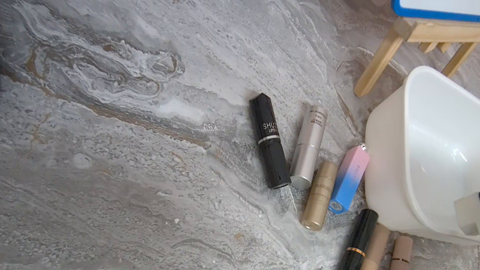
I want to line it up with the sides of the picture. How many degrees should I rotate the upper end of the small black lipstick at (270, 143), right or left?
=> turn it right by 13 degrees
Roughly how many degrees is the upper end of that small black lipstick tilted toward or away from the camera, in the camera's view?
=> away from the camera by 15 degrees
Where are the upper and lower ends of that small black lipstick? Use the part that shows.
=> (259, 94) and (280, 187)
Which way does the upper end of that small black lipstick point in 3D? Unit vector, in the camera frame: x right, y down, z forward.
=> [-0.23, -0.93, 0.30]
